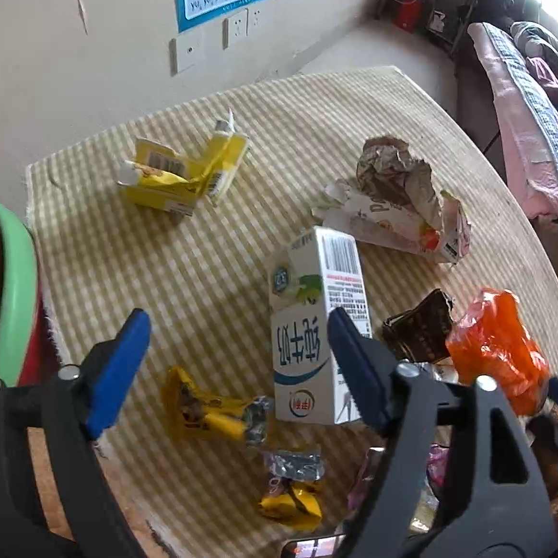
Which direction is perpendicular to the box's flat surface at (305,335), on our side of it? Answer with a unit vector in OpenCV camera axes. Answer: x=-0.79, y=-0.10, z=-0.61
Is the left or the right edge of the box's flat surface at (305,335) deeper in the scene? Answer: left
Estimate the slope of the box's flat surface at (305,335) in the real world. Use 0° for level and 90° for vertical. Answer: 63°
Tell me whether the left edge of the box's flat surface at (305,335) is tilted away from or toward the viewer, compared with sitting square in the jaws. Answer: away
